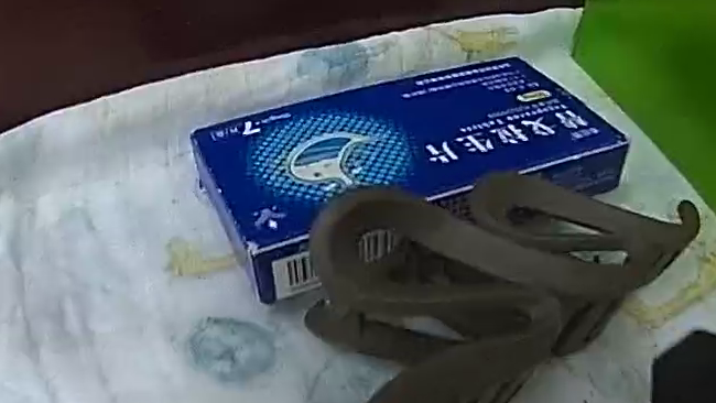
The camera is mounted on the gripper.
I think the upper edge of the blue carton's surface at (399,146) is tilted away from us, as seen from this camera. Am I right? Yes
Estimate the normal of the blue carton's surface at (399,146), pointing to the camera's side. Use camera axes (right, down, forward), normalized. [0.02, -0.71, -0.70]
